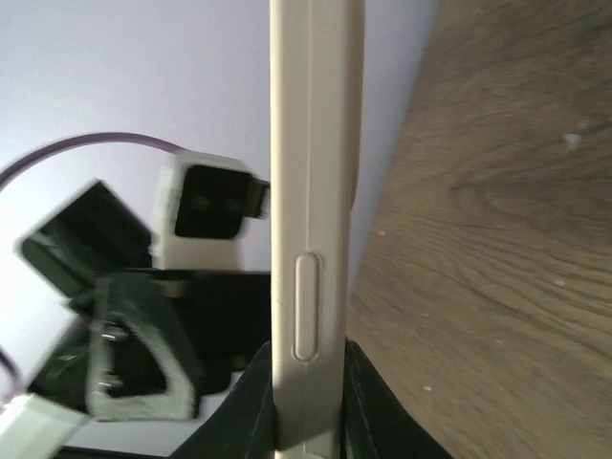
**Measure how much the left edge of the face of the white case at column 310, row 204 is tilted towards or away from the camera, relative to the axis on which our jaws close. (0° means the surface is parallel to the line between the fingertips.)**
towards the camera by 1°

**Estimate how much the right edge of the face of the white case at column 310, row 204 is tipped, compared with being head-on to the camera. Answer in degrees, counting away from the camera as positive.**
1

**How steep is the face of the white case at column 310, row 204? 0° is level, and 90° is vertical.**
80°

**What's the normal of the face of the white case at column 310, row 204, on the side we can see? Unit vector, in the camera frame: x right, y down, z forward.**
[0.01, 0.19, -0.98]

